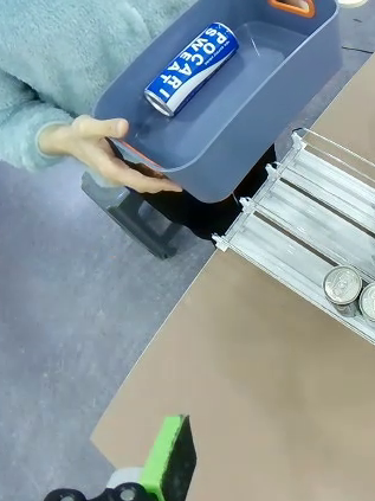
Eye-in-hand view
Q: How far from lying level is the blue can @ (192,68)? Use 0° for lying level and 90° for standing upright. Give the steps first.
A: Ends: upper (230,29); lower (156,109)
Axis, lower to upper (right, down, forward): x=0.59, y=-0.81, z=-0.04
Up: x=-0.42, y=-0.29, z=-0.86
Result: 1°
